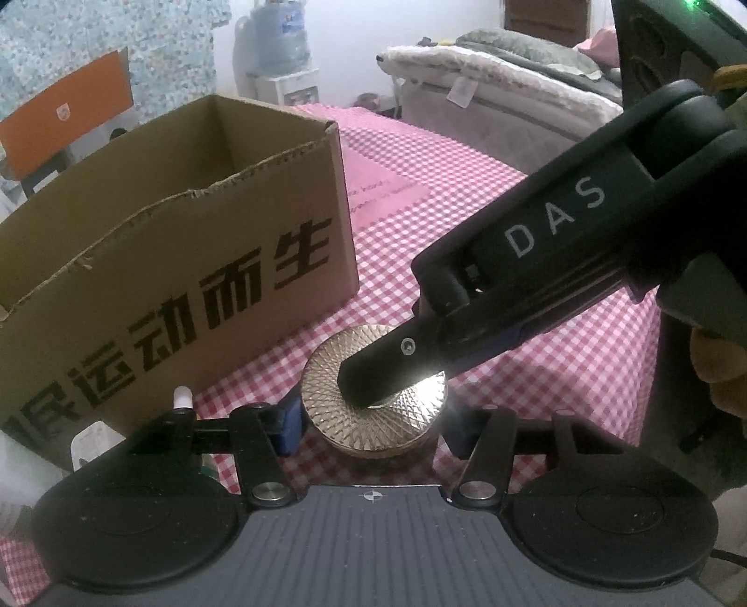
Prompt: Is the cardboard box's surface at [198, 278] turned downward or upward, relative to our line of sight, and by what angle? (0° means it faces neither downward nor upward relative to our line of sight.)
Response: down by 32 deg

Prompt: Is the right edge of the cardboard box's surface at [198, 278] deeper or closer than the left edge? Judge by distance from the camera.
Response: deeper

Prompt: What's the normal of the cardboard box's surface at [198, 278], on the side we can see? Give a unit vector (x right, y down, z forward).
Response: (0.62, 0.57, -0.54)

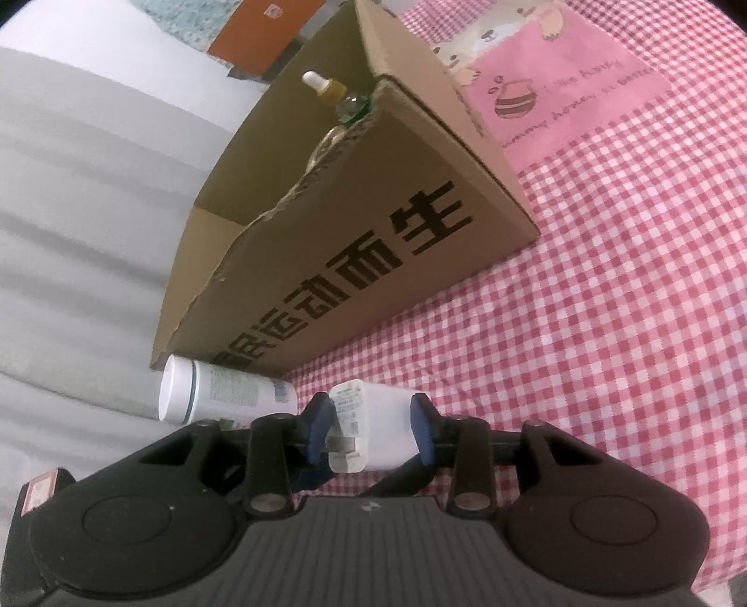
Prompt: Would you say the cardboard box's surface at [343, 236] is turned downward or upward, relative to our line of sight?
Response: down

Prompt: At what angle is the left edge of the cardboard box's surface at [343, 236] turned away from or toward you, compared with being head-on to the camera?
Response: toward by 3 deg

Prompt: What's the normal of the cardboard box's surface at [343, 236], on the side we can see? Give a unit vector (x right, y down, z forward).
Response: (0.08, 0.87, -0.48)

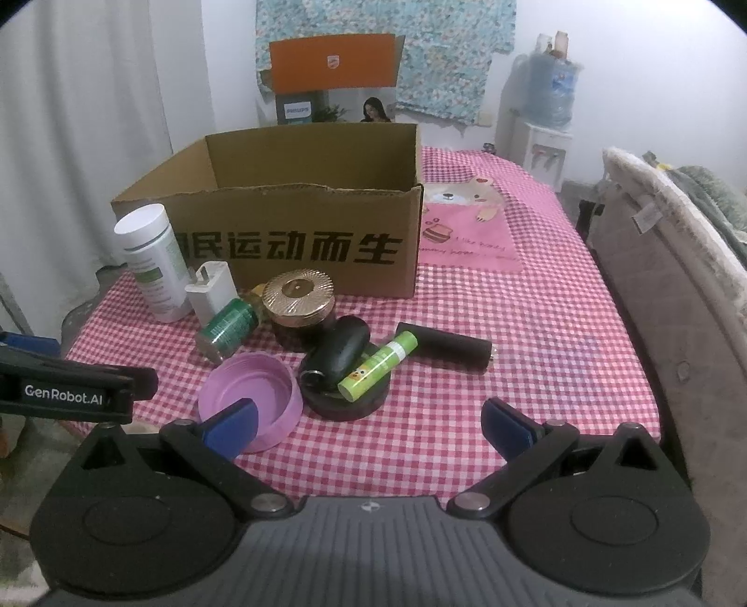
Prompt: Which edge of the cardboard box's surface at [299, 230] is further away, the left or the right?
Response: left

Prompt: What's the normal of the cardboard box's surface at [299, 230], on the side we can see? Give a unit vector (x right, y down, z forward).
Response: (-0.10, 0.69, -0.71)

